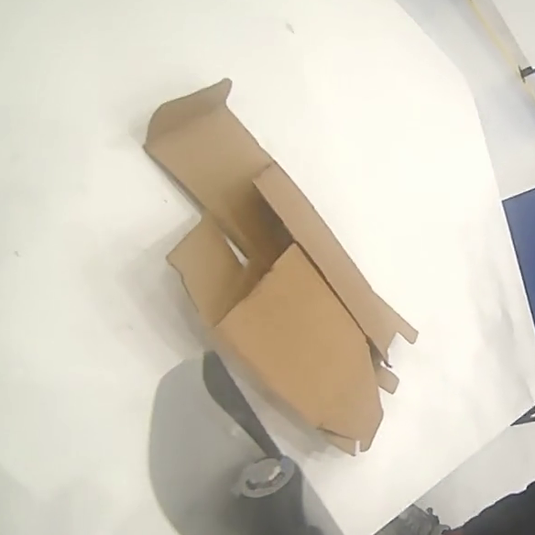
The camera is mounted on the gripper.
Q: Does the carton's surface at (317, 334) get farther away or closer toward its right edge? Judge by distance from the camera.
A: Farther away.
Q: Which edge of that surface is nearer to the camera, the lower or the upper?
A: Lower.
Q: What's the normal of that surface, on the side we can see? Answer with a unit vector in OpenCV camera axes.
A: [0.65, -0.29, -0.70]
